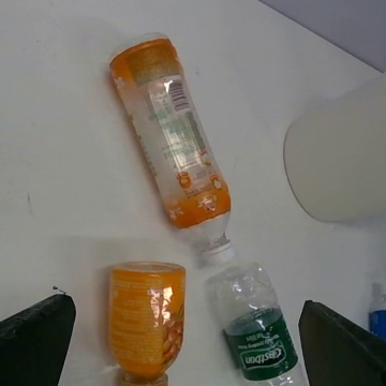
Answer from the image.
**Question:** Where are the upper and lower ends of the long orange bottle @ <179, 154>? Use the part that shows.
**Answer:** <133, 45> and <221, 251>

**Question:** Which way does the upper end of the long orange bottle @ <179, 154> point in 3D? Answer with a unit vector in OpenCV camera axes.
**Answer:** x=-0.39, y=-0.92, z=-0.03

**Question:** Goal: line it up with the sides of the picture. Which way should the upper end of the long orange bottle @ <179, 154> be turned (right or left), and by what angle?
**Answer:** Turn it right by 23°.

